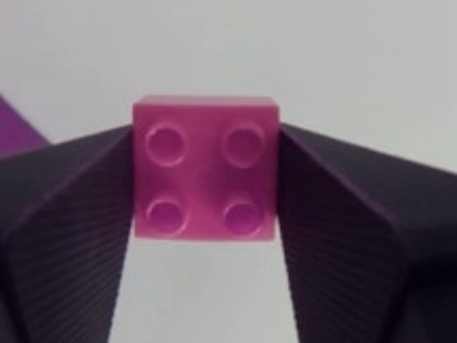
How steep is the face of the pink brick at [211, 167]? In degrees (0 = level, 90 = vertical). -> 17 degrees.
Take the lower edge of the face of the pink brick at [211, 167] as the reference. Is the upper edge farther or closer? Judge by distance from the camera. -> Closer.
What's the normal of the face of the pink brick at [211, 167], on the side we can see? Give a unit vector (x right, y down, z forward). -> (0.02, 0.32, -0.95)
